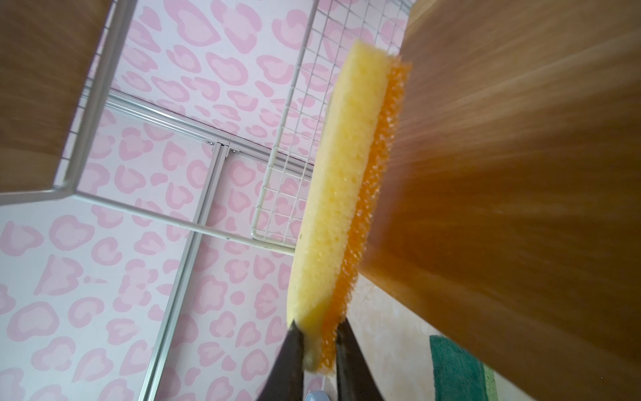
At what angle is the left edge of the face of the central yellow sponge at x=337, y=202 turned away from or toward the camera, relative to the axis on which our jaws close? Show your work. Normal (right, down, forward): (-0.03, 0.06, -1.00)
Line between the fingertips: (1.00, 0.00, 0.02)
Result: 3° away
